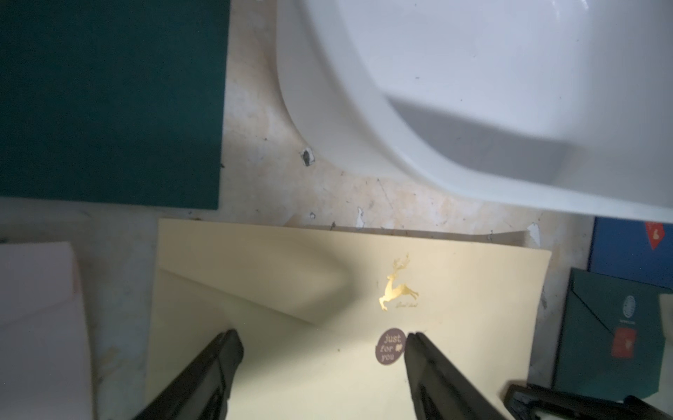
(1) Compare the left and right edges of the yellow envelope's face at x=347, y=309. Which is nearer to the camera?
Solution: left
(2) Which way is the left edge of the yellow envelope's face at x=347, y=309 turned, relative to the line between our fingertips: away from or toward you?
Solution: toward
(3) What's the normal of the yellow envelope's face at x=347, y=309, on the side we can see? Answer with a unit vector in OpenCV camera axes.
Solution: (0.40, 0.05, -0.91)
